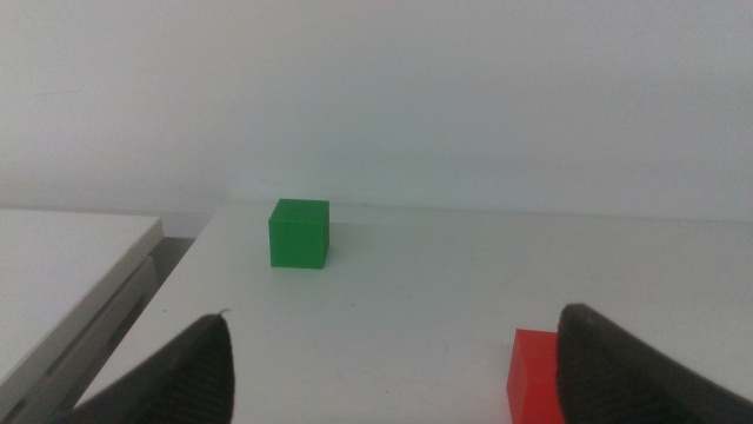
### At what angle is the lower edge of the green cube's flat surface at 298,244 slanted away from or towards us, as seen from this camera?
away from us by 35 deg

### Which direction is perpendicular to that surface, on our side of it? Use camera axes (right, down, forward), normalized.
x=-0.01, y=0.52, z=-0.86

